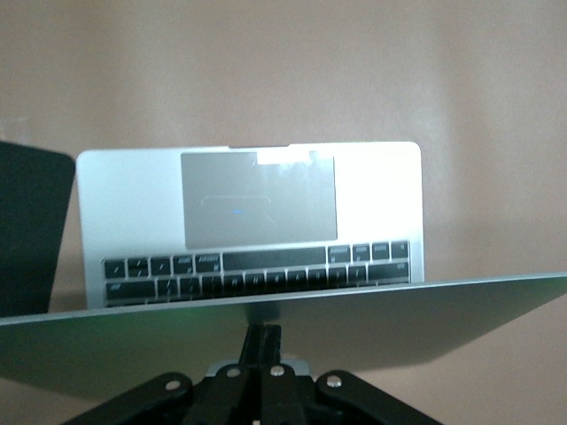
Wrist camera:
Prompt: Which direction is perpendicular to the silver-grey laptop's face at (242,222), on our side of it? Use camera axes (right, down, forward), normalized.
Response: x=0.13, y=0.00, z=-0.99

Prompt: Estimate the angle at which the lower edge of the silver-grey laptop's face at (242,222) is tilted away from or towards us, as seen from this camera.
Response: 2 deg away

